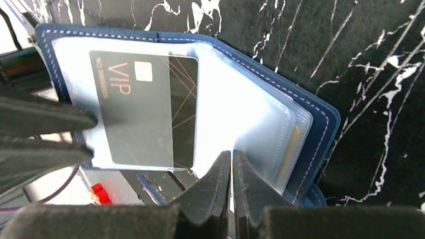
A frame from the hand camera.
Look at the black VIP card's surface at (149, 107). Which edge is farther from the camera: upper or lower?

the lower edge

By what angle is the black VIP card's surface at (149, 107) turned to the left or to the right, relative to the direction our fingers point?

to the right by 2°

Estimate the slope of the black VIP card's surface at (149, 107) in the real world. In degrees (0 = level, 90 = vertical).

47°

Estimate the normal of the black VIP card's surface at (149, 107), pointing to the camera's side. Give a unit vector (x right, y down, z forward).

[-0.03, 0.64, -0.77]

